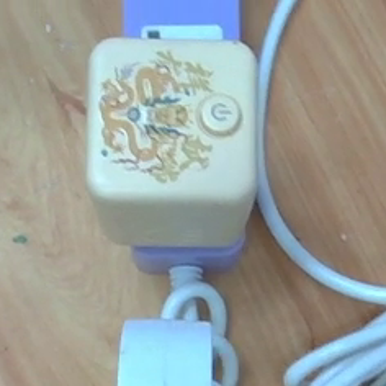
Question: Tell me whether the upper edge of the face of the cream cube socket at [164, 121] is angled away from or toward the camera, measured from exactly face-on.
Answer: Away from the camera

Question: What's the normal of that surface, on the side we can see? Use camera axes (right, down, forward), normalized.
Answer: x=0.01, y=-0.33, z=-0.94

